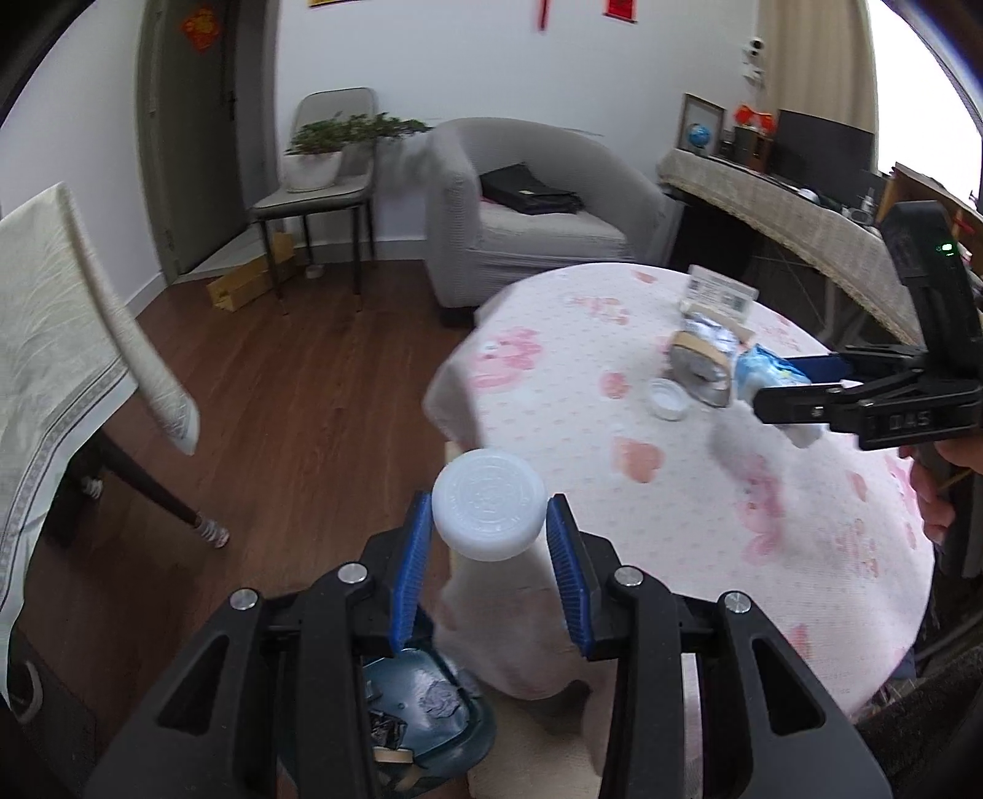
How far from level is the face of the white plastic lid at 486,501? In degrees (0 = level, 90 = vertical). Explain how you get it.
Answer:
Normal (right, down, forward): (-0.11, -0.60, -0.80)
Up: (0.08, -0.73, -0.68)
Result: 15°
